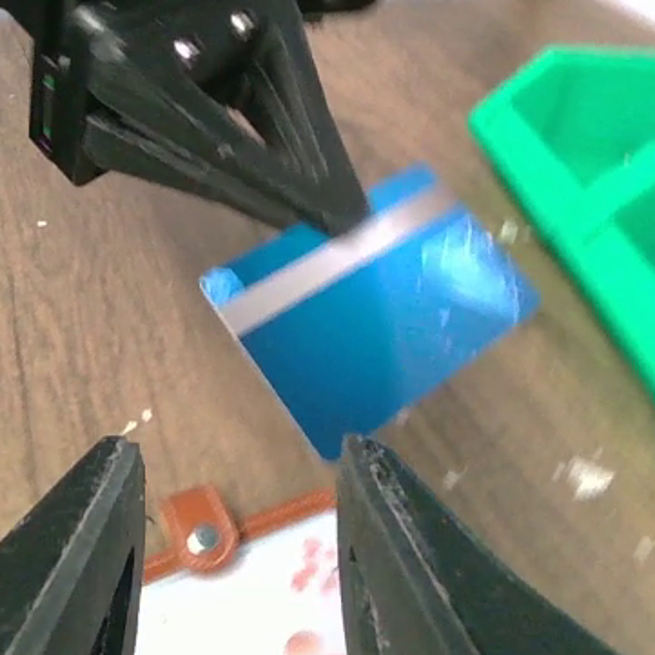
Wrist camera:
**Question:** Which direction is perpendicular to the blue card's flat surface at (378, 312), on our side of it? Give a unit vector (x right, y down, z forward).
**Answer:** [0.37, -0.35, -0.86]

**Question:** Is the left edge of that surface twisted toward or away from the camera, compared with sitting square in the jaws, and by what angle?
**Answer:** 15 degrees toward

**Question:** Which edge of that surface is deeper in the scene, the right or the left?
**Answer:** Right

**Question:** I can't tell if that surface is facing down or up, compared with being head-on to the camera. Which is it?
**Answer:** Up

